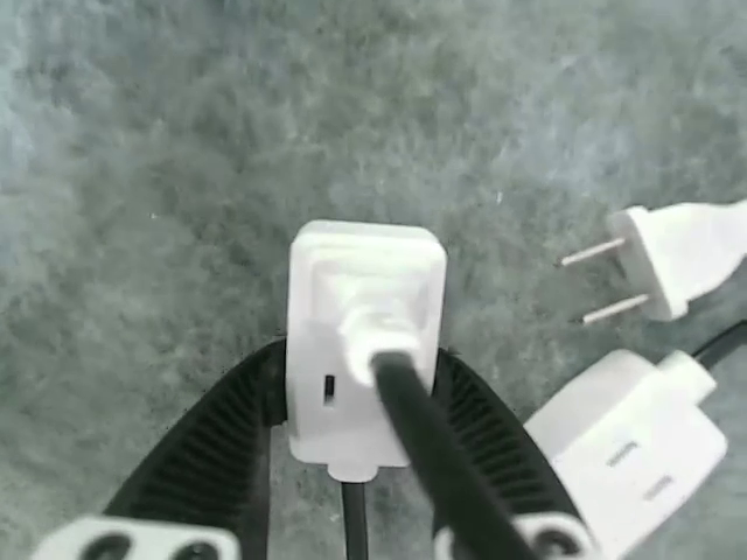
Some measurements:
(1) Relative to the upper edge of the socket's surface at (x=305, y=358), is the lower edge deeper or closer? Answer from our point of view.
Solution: deeper
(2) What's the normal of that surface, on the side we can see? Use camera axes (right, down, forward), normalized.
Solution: [-0.02, 0.35, -0.94]
